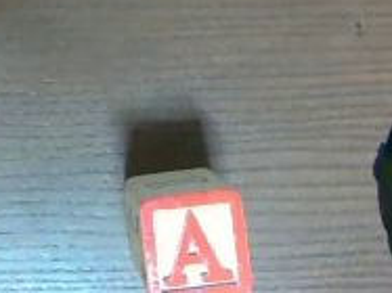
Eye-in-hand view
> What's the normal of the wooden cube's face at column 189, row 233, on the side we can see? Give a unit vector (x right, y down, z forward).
x=0.24, y=0.16, z=-0.96
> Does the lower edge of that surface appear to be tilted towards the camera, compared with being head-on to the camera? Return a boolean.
false
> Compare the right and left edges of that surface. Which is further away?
the right edge
